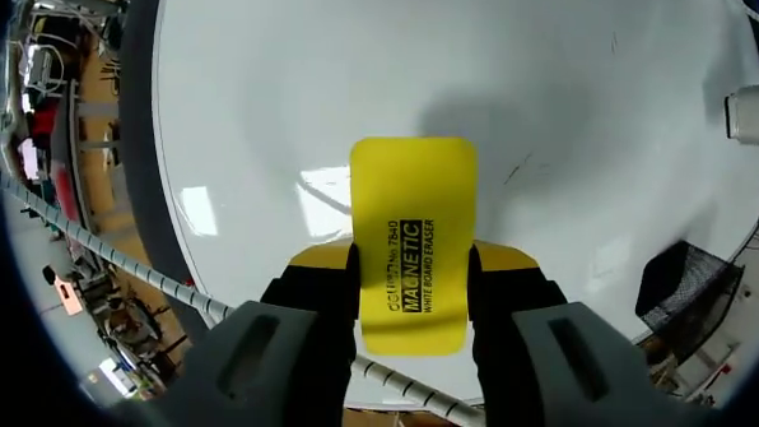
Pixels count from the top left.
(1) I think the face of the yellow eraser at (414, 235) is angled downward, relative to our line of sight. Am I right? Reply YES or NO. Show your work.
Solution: Normal (right, down, forward): x=-0.12, y=0.22, z=-0.97
Result: YES
